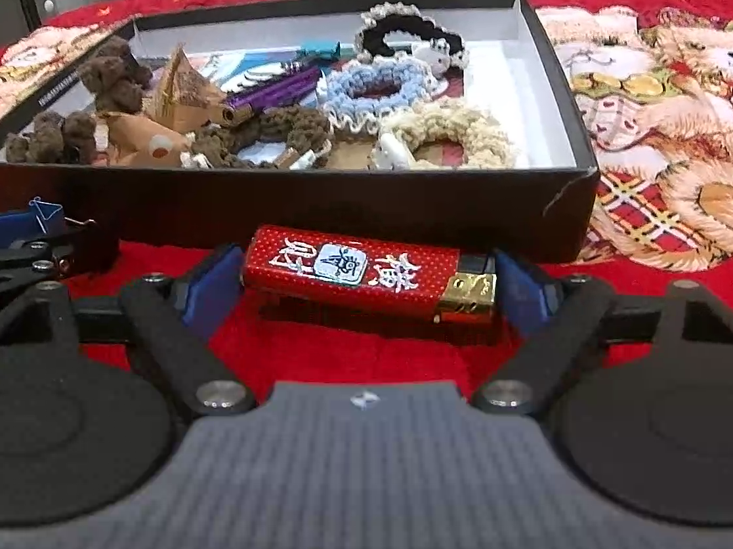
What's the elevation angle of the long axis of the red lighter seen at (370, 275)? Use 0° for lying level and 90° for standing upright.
5°.
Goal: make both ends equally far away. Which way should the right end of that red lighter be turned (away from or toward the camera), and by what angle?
Turn it away from the camera by 11°.
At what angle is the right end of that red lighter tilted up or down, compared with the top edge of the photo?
Down by 10°.
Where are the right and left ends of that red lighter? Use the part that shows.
(495, 294) and (246, 250)
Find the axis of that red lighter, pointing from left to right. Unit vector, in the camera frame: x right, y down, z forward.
[0.97, 0.17, -0.18]
